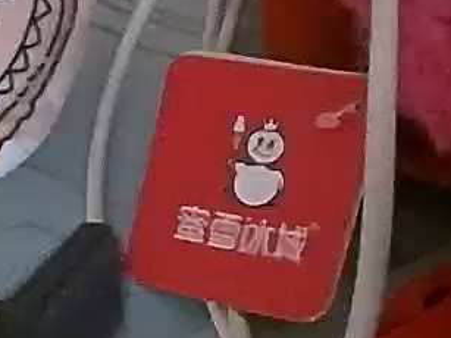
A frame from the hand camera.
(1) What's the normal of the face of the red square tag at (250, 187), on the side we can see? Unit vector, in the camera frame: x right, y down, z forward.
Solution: [-0.48, -0.25, -0.84]
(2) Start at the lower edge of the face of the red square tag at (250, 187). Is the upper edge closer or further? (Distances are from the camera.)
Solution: Further.
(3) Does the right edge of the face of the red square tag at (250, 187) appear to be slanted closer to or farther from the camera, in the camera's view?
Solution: Closer to the camera.
